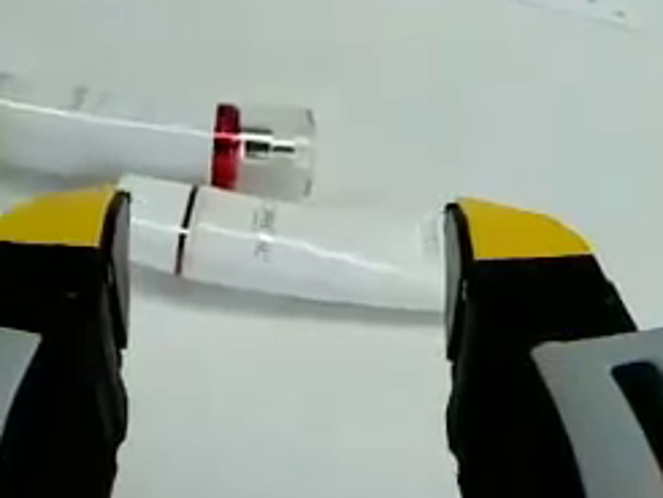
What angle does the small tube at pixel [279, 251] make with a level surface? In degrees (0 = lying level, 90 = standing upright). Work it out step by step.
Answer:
Ends: right [449, 271]; left [112, 213]
Axis, left to right (right, down, forward): (0.96, 0.15, 0.22)
Up: (0.18, -0.58, -0.80)
Result: 5°
